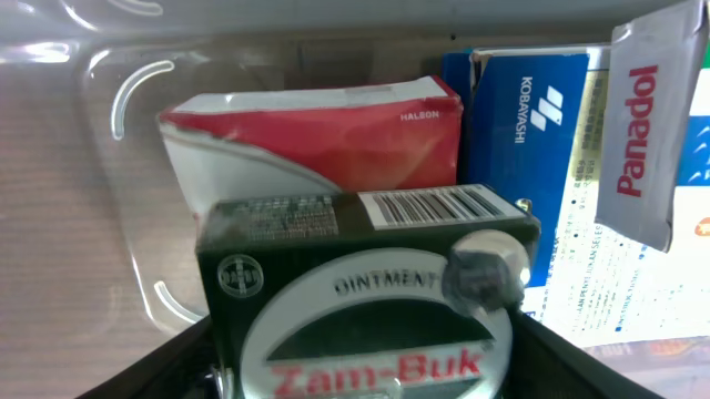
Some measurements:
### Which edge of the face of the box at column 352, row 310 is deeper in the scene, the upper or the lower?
Lower.

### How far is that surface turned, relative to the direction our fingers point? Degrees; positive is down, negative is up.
-10

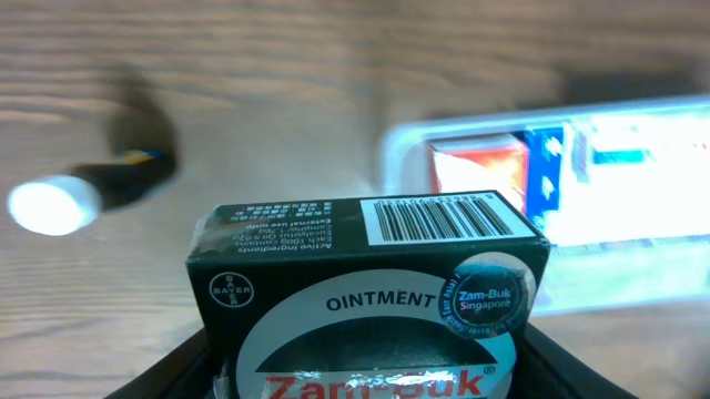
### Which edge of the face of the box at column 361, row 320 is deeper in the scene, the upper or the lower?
Lower.

